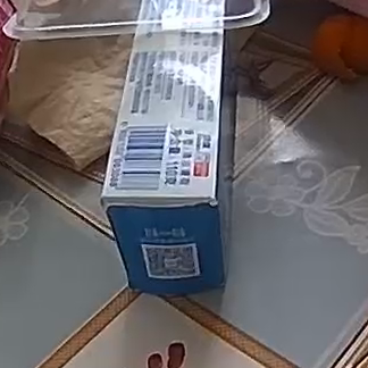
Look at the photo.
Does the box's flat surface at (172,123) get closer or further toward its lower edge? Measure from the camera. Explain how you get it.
Normal (right, down, forward): x=-0.06, y=-0.66, z=-0.75
Result: Closer
